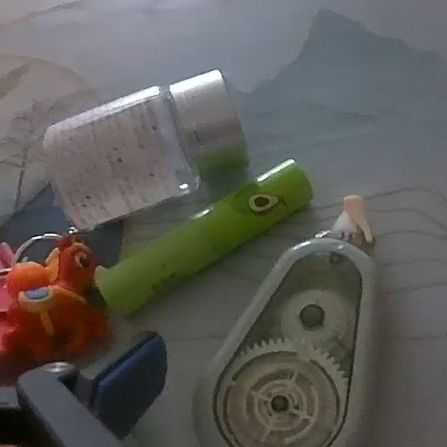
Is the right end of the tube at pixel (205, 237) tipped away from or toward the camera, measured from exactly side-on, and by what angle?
4 degrees away
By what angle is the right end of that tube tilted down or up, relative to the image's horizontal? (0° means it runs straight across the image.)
32 degrees up
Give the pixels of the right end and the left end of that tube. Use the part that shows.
(307, 175) and (104, 300)
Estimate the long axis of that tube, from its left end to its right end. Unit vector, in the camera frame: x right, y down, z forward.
[0.85, -0.52, 0.11]
